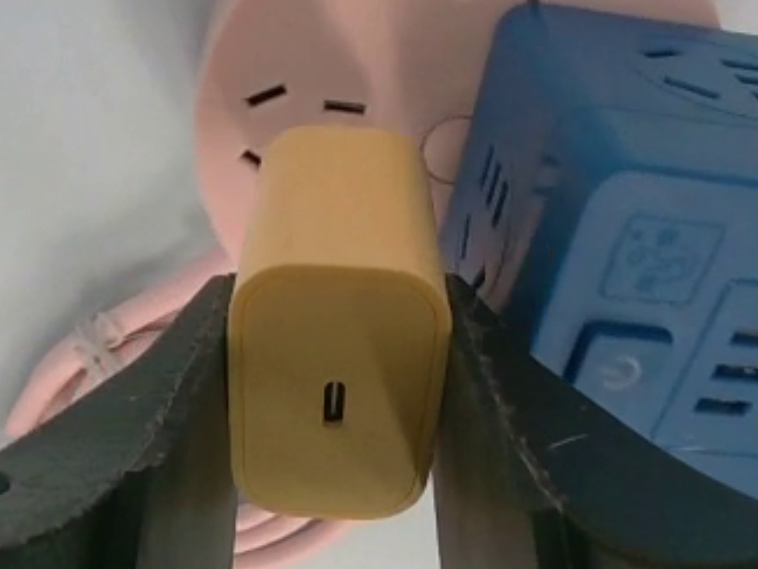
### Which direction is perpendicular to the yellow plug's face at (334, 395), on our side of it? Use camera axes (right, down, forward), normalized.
[0.05, 0.43, -0.90]

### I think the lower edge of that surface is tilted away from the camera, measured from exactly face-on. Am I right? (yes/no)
yes

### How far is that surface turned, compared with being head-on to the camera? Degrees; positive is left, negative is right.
0

